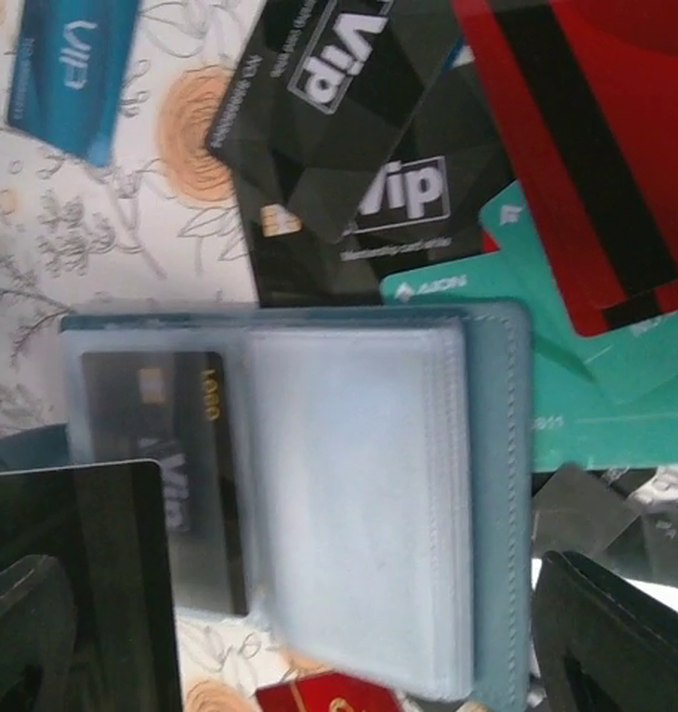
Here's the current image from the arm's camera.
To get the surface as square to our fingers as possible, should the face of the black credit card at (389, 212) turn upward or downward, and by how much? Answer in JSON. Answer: {"turn": "down", "degrees": 14}
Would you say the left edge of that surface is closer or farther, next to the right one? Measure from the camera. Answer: farther
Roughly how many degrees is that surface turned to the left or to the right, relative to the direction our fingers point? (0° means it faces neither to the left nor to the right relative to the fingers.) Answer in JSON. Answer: {"direction": "left", "degrees": 29}
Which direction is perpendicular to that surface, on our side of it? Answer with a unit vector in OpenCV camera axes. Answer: [-0.44, 0.16, -0.88]
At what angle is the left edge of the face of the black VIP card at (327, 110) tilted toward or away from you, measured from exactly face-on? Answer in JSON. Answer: {"direction": "away", "degrees": 28}
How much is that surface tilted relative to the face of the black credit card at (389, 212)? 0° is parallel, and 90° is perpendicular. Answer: 1°
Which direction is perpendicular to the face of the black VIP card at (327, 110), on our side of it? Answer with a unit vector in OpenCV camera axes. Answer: [-0.44, 0.15, -0.88]
